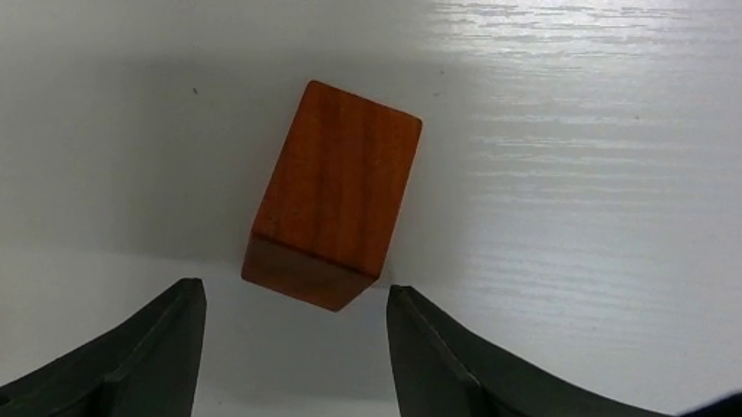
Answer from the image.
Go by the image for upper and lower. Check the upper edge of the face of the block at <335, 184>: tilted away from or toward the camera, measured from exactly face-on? away from the camera
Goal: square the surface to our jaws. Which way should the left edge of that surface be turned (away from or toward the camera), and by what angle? turn it 5 degrees away from the camera
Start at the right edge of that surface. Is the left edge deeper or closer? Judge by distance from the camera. closer
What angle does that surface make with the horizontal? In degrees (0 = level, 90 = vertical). 31 degrees
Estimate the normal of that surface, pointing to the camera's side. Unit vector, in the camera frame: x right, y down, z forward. x=0.20, y=-0.11, z=-0.97
